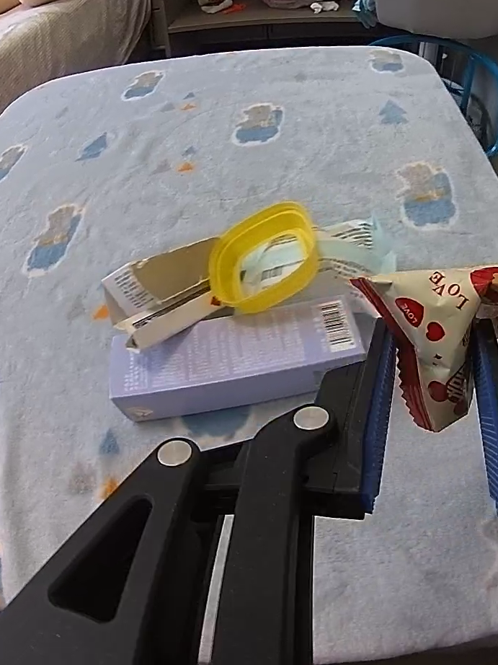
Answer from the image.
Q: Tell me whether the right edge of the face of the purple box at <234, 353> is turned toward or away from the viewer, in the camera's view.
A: Toward the viewer.
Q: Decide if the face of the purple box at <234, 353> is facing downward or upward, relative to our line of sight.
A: Upward.
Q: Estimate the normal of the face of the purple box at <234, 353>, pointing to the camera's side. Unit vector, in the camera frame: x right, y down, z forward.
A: (-0.18, -0.55, -0.82)
